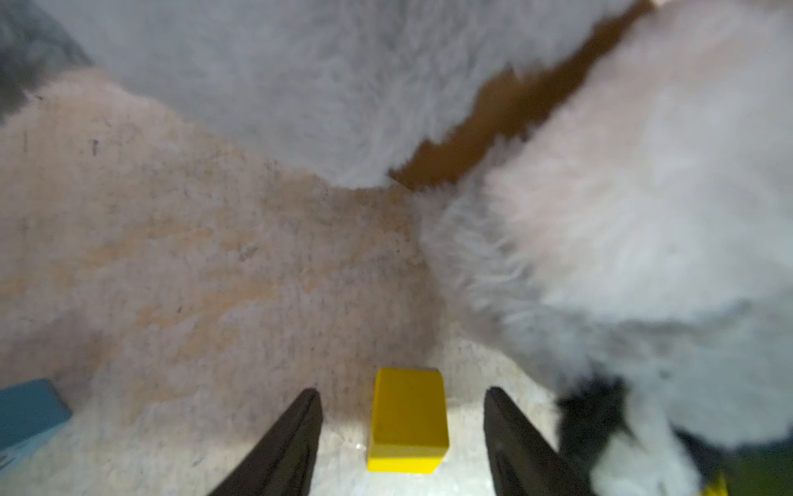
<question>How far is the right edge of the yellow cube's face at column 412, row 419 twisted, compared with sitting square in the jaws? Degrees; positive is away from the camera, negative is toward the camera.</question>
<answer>7</answer>
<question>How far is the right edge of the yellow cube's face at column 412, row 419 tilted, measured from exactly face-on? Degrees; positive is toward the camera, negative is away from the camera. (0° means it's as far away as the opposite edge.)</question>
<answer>-9</answer>
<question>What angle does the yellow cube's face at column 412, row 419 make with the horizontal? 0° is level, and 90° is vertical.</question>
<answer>45 deg</answer>
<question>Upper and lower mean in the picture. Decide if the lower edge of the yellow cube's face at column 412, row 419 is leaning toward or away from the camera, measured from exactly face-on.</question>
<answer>toward</answer>
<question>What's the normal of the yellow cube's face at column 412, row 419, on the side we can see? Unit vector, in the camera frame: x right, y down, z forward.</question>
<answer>(0.10, -0.79, -0.60)</answer>
